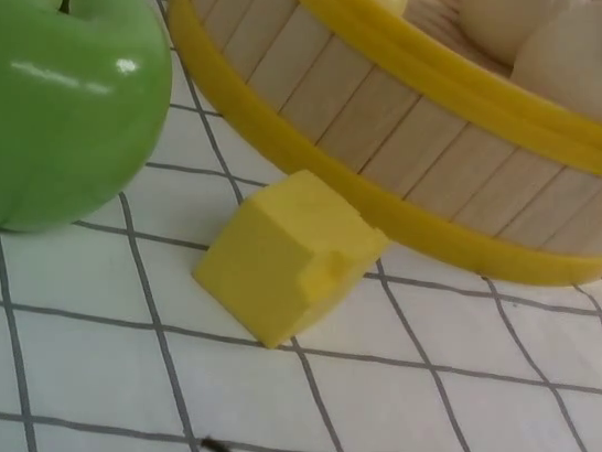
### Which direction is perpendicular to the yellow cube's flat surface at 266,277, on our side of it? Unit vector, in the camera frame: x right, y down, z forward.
[-0.47, 0.25, -0.85]

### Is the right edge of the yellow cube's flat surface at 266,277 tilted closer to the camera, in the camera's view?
Yes.

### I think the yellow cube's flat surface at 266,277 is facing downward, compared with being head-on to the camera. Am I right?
Yes.

